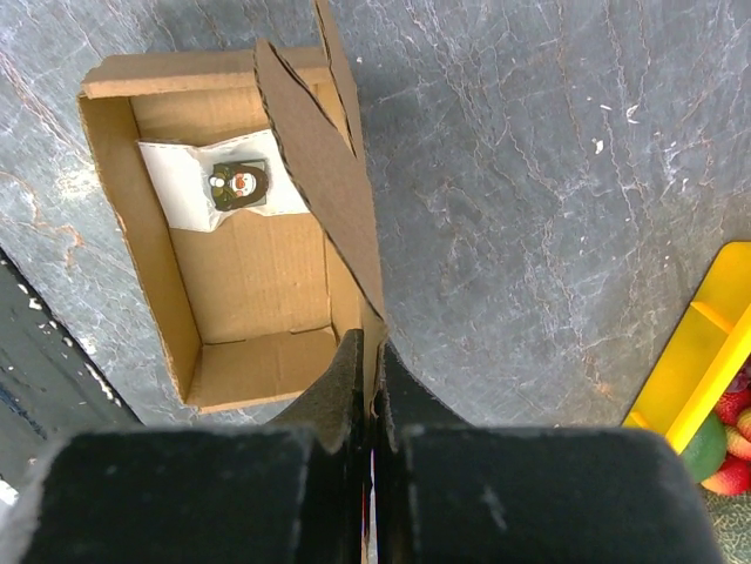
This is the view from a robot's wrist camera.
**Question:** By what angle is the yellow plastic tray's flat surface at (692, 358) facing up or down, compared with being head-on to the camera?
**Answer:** Up by 4°

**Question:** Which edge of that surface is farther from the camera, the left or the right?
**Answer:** The left edge

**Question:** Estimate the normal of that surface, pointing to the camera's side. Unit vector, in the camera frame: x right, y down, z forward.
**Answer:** [-1.00, -0.09, -0.04]

